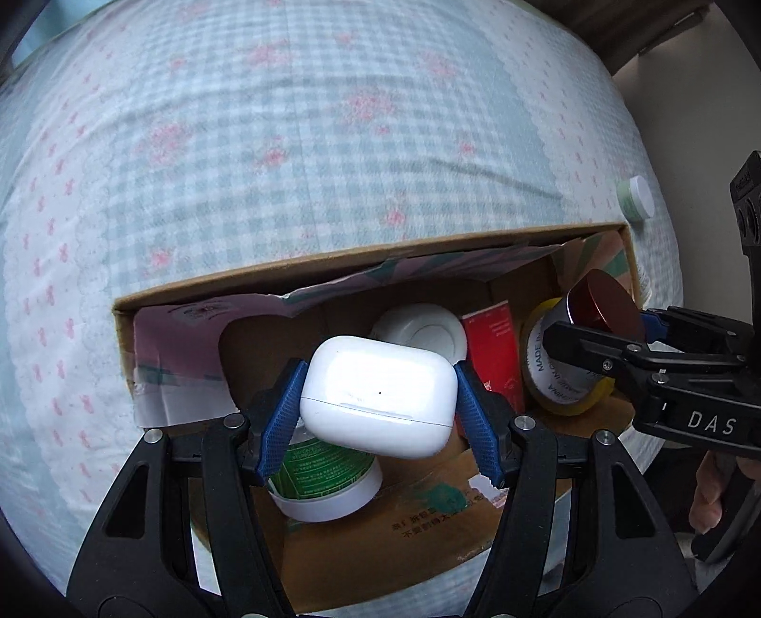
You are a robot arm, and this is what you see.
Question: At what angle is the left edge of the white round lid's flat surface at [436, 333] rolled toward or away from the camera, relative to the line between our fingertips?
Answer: 17° toward

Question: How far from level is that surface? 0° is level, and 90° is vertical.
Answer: 2°

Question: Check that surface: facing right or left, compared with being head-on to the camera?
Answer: right

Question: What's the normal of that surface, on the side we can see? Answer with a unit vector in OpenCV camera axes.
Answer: x=0.31, y=-0.03, z=-0.95

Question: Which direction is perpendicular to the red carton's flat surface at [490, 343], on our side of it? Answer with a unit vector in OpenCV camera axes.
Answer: x=0.29, y=-0.06, z=-0.95

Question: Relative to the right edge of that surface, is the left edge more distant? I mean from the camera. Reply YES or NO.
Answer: NO

